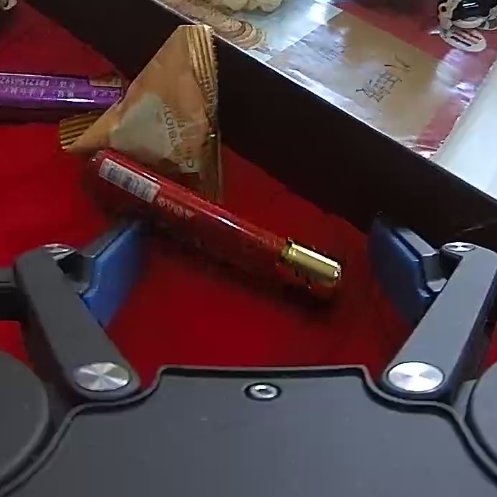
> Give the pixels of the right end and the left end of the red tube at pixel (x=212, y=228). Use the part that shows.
(x=338, y=286) and (x=89, y=164)
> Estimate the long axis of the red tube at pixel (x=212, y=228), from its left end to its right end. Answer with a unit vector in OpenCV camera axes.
[0.90, 0.43, -0.11]
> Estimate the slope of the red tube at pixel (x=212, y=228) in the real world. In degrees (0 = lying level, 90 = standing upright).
0 deg
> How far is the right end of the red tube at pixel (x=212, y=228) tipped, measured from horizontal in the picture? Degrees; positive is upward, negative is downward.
-26
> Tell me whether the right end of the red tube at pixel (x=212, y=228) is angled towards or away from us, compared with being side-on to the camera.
towards us
